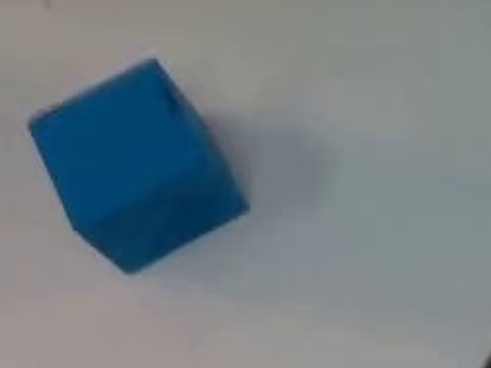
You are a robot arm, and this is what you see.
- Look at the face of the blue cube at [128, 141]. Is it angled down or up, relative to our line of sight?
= up
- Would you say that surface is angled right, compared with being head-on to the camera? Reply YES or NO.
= NO
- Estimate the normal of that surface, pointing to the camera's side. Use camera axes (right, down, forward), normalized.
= (-0.29, -0.44, -0.85)
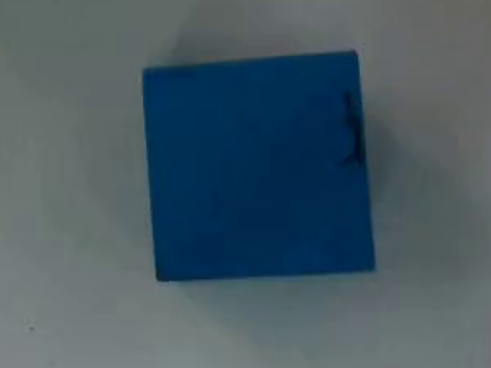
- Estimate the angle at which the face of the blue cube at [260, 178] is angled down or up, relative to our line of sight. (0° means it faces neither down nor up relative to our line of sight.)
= 7 deg up
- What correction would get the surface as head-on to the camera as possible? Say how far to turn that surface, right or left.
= turn it 4 deg left
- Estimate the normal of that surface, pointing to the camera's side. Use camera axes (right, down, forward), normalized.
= (0.05, -0.12, -0.99)
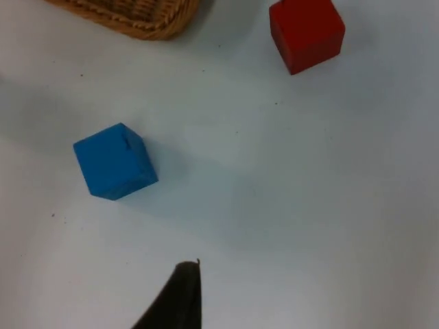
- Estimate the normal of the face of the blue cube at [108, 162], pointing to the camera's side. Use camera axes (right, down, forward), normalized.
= (-0.15, -0.22, -0.96)
